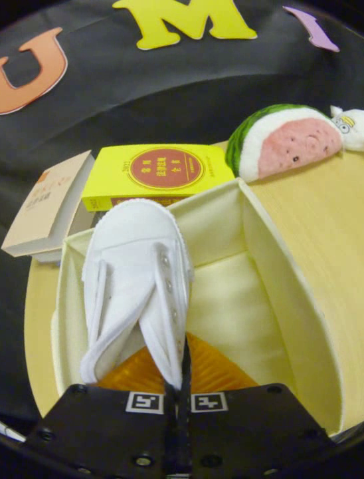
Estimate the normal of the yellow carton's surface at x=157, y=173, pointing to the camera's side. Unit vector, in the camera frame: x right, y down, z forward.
[0.04, -0.52, -0.85]
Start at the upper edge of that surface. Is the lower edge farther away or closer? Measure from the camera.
closer
